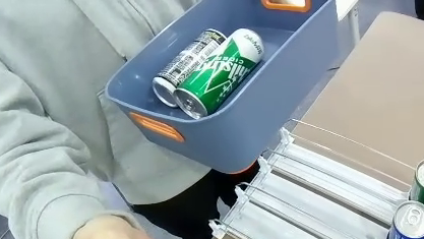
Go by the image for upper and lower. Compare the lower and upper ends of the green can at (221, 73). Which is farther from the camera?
upper
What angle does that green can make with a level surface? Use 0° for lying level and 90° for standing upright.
1 degree
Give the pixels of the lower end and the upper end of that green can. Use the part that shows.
(185, 112) and (258, 35)
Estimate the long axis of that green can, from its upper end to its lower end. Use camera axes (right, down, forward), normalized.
x=-0.61, y=0.70, z=-0.37
